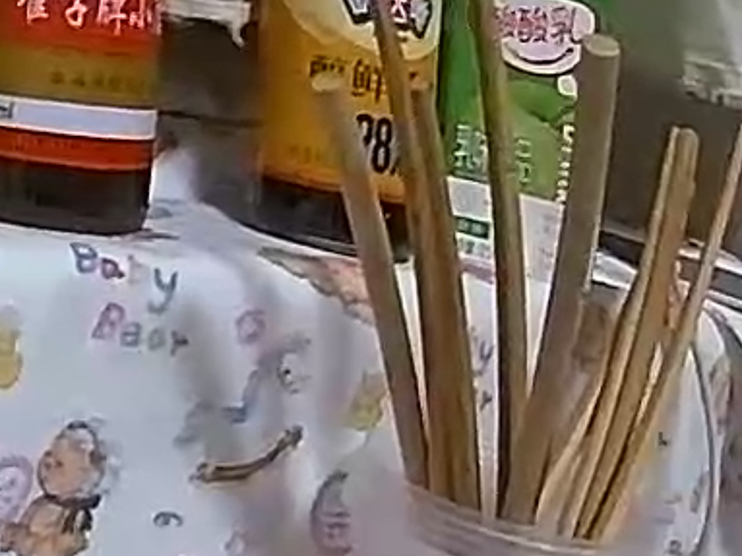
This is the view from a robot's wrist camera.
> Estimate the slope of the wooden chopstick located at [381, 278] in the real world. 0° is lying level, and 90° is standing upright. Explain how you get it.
Ends: upper [326, 73]; lower [418, 486]
Axis, lower to upper (right, down, forward): x=-0.19, y=-0.81, z=-0.55
Up: x=0.17, y=-0.98, z=-0.11
Result: 56°
